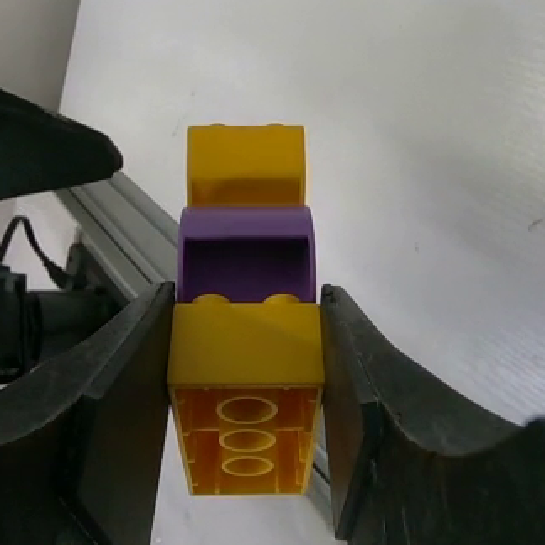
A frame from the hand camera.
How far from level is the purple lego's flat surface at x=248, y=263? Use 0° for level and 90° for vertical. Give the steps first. Normal (right, down, forward): (0.06, -0.12, -0.99)
Up: (-0.80, -0.02, -0.60)
Result: 56°.
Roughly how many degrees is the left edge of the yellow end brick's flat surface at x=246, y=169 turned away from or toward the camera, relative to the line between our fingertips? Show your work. Normal (right, down, forward): (0.08, -0.01, -1.00)
Line between the fingertips: (1.00, 0.00, -0.01)
Result: Toward the camera by 5°.
